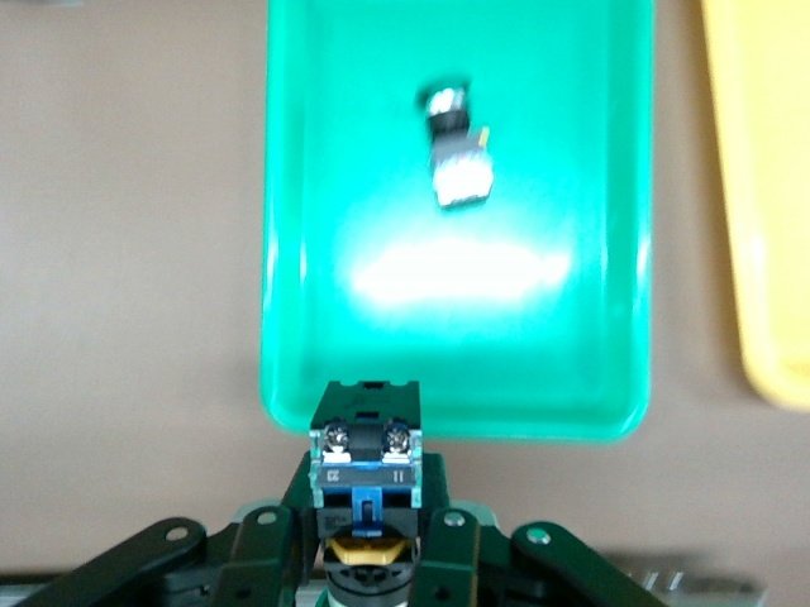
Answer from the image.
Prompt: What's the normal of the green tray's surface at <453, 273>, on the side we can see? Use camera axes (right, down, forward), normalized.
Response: (-0.08, -0.02, -1.00)

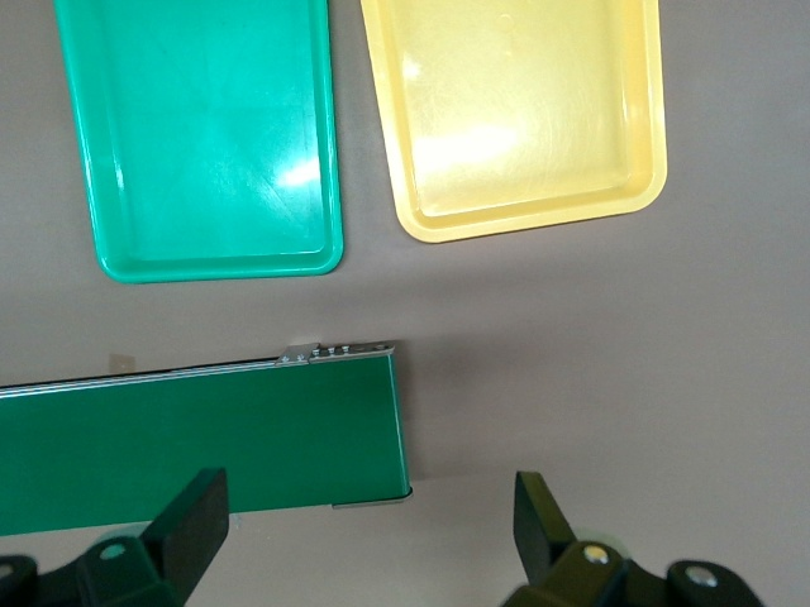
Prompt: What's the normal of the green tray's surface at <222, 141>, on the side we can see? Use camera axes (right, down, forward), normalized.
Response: (-0.02, 0.18, -0.98)

